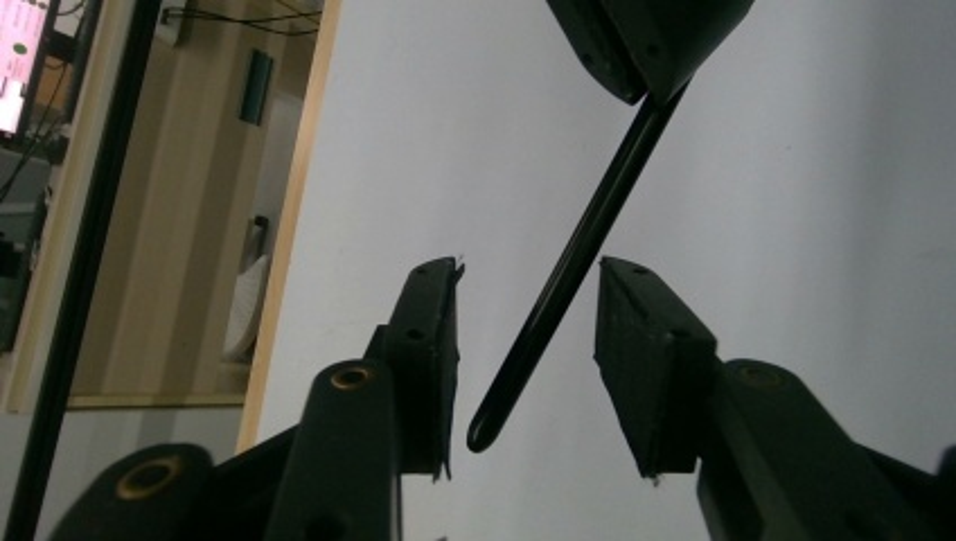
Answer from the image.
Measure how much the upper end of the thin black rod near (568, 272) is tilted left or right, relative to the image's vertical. Right by 28°
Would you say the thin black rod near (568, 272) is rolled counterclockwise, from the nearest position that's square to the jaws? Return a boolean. False
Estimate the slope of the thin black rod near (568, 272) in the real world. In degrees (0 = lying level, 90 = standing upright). 7°
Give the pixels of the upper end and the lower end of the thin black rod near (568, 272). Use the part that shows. (669, 83) and (473, 450)
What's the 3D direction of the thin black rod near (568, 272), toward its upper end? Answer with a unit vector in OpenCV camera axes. (0.46, -0.88, -0.09)
